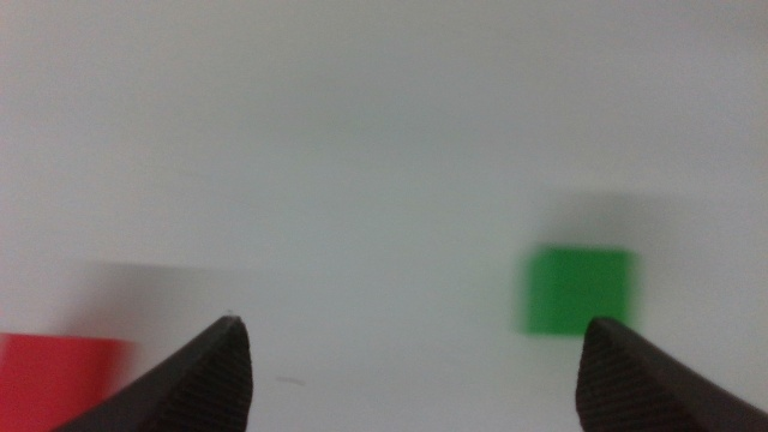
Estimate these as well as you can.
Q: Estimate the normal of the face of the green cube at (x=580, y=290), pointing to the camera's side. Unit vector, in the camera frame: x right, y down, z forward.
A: (-0.01, -0.20, -0.98)
